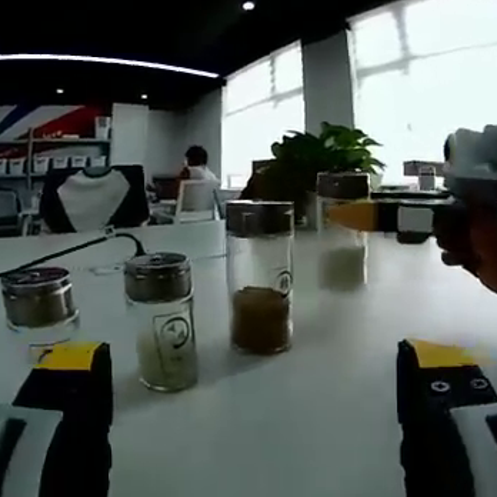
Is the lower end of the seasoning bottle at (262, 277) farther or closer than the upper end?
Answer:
farther
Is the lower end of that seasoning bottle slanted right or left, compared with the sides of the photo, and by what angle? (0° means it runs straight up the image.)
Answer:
1 deg right
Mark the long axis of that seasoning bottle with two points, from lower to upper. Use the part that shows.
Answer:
(262, 353) and (260, 200)
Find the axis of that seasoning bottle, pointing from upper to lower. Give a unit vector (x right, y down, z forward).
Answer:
(0.02, 0.98, 0.20)
